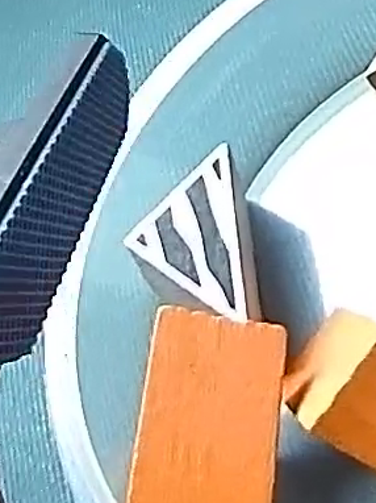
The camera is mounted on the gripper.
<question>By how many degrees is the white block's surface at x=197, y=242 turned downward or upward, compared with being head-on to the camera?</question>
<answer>31° up</answer>
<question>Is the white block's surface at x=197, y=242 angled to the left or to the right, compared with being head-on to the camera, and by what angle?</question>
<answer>15° left</answer>
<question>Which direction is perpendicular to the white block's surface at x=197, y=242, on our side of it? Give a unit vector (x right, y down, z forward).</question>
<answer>(-0.23, -0.49, -0.84)</answer>
